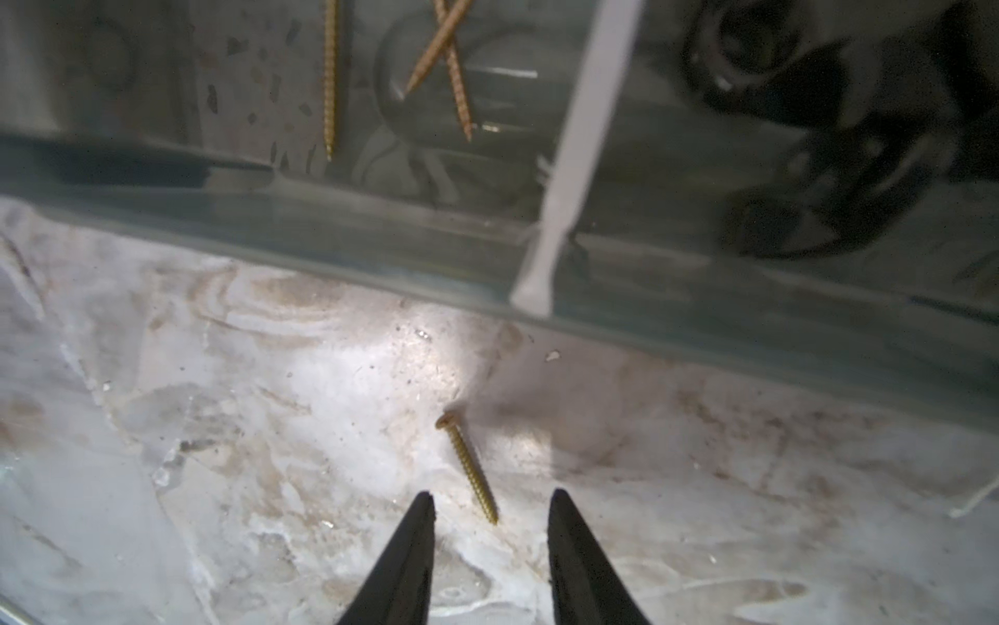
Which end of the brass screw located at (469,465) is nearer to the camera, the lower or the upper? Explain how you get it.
Ends: lower (497,523); upper (444,413)
Axis, upper to lower (right, down, forward): (0.40, 0.89, 0.24)
Result: Upper
